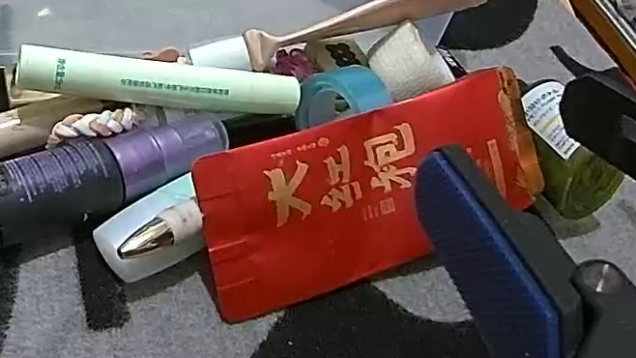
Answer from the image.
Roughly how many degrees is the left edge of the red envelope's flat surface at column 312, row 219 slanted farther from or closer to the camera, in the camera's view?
25 degrees closer

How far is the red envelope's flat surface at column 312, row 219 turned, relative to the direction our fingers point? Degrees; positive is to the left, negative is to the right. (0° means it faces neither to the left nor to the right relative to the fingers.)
-12

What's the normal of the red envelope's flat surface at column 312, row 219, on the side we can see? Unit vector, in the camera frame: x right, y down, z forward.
(0.43, 0.01, -0.90)

